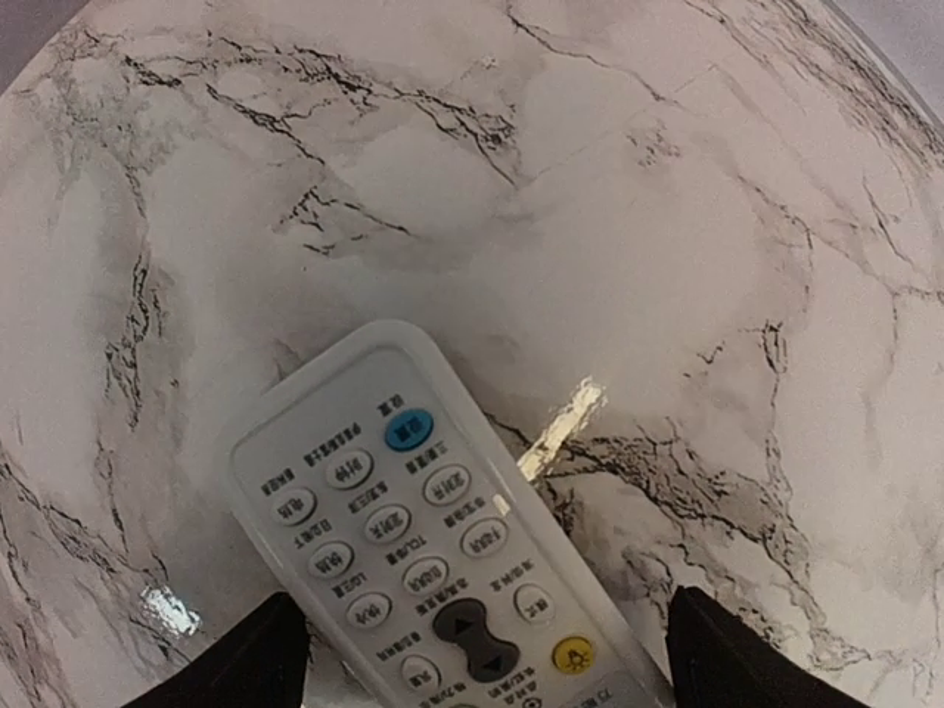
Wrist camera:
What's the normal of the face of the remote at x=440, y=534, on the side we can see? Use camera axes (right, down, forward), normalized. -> (0.05, -0.13, -0.99)
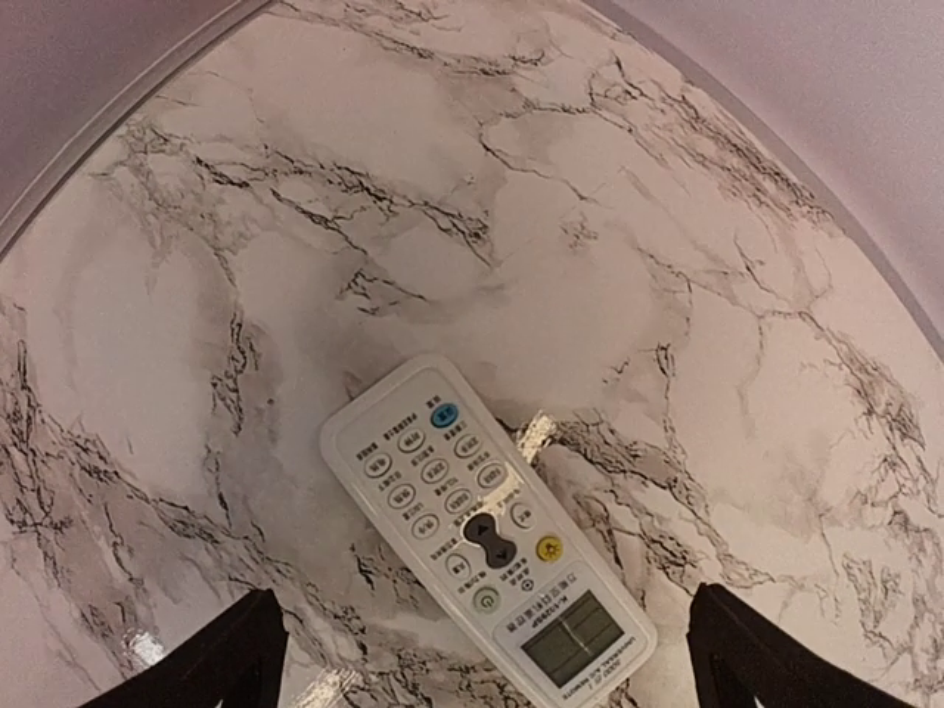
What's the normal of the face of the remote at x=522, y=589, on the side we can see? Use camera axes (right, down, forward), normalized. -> (0.15, -0.20, -0.97)
